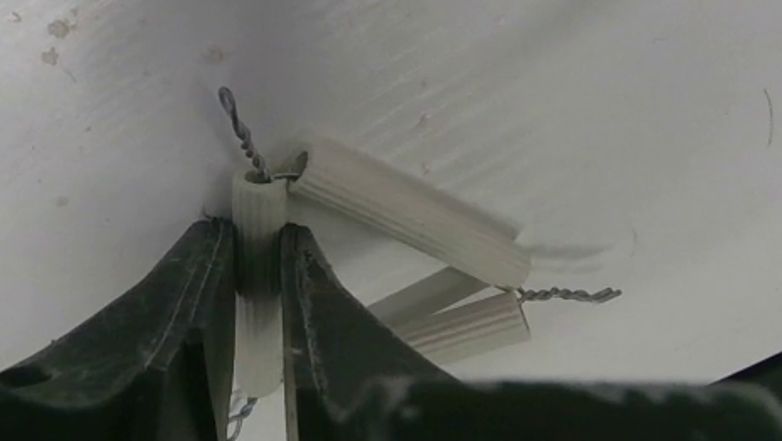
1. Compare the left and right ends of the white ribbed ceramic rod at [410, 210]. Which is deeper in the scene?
the right end
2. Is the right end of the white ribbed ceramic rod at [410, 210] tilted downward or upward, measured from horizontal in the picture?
downward
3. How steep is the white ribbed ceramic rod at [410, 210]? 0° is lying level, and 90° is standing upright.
1°
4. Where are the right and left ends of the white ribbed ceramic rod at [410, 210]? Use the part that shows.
[530, 268] and [297, 155]
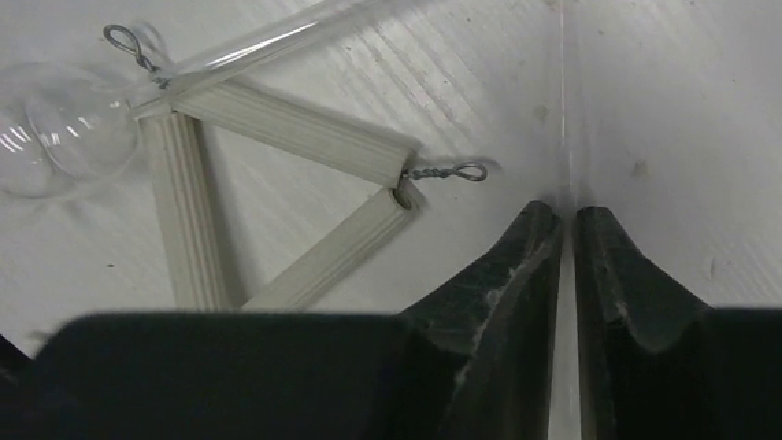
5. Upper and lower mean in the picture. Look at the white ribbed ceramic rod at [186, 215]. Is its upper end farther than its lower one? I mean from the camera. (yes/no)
no
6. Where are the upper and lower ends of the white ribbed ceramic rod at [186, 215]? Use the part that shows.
[167, 113] and [204, 316]
